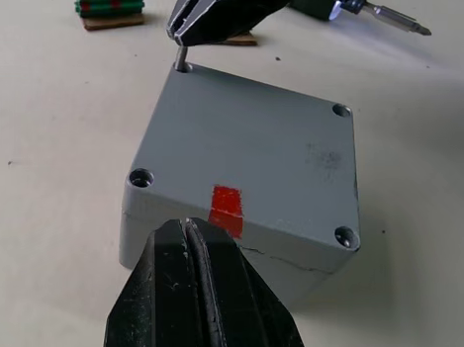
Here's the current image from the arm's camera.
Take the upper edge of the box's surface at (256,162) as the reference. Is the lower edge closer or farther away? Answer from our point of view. Closer.
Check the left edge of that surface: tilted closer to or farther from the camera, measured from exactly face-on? Closer.
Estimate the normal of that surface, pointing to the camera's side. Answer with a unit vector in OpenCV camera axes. (0.28, -0.61, -0.74)
